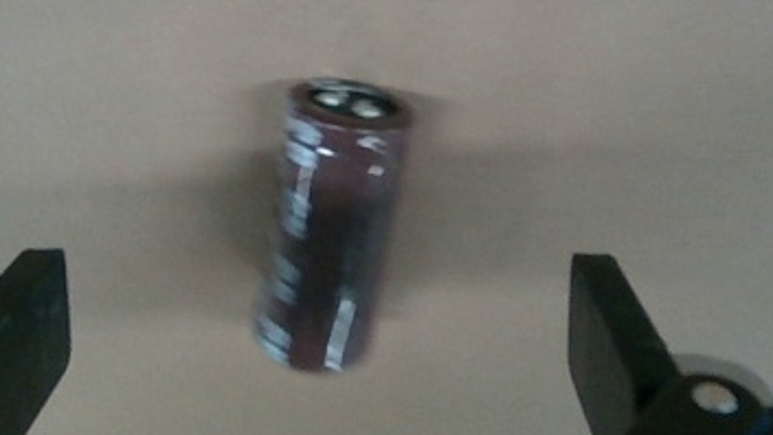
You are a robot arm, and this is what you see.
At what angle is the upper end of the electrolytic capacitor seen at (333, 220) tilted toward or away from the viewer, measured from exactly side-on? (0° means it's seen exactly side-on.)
24° toward
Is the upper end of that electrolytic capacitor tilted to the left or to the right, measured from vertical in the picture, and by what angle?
7° right
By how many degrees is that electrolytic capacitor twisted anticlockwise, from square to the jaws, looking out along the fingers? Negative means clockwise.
-8
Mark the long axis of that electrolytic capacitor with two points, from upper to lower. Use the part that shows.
(350, 80) and (314, 373)
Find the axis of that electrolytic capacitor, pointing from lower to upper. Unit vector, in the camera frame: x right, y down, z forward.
x=0.13, y=-0.92, z=-0.38
